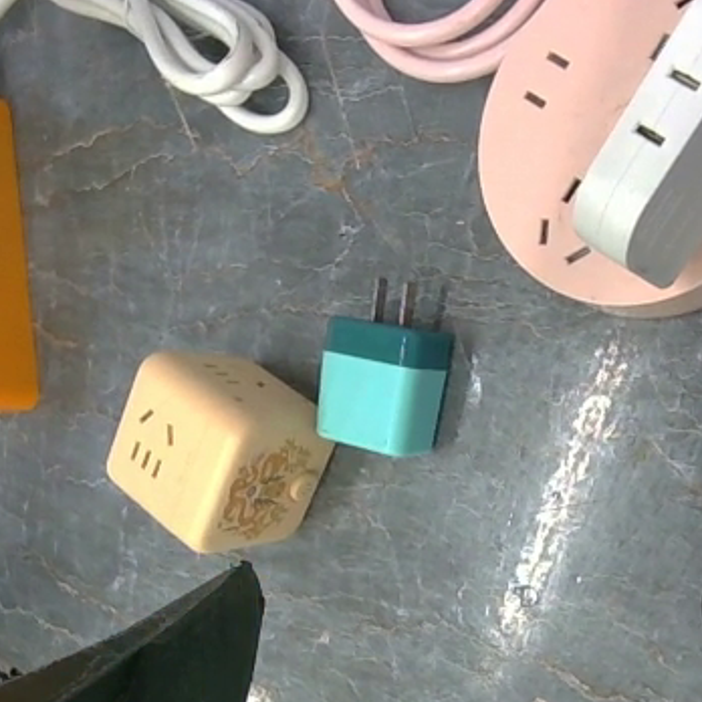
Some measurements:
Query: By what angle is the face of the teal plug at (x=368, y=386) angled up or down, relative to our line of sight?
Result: 0°.
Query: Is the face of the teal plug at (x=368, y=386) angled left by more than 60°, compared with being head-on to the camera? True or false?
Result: False.
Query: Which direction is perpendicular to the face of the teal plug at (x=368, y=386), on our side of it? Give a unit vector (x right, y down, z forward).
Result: (-0.60, -0.03, -0.80)
